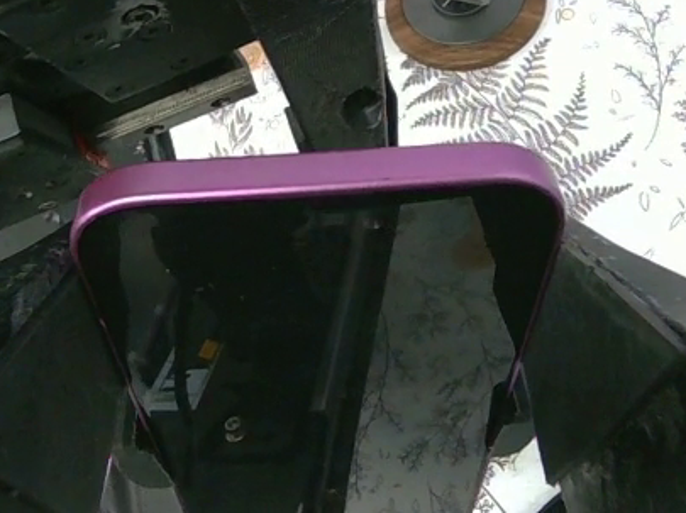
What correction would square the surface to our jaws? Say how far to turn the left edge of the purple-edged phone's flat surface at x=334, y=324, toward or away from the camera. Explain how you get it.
Normal (right, down, forward): x=0.06, y=0.74, z=-0.67
Line between the fingertips: x=1.00, y=-0.01, z=0.01
Result: Turn it 3 degrees away from the camera
